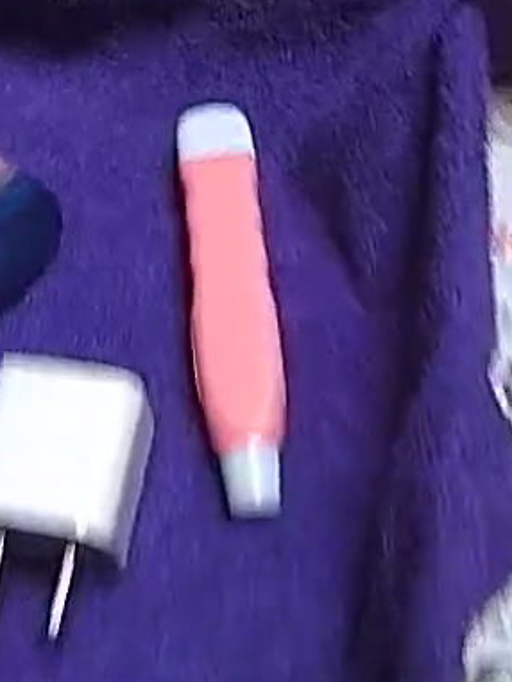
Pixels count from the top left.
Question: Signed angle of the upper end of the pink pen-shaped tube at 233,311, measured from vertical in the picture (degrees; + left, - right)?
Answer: 6

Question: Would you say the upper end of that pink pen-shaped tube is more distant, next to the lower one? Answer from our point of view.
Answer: Yes

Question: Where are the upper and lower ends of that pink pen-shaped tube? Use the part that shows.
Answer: 212,104 and 252,518

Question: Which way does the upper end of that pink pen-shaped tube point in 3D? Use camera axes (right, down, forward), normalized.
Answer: (-0.10, -0.89, 0.44)

